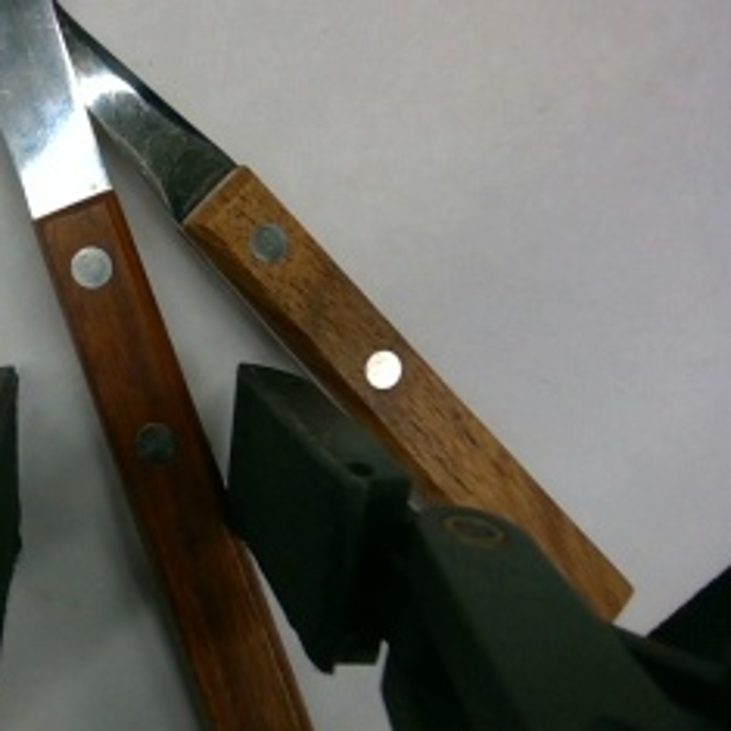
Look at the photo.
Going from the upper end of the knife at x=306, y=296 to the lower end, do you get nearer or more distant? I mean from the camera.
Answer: more distant
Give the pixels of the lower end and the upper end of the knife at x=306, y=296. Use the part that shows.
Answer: x=610, y=617 and x=48, y=26
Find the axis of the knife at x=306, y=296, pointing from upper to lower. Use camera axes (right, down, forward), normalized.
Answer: [0.62, 0.71, 0.33]
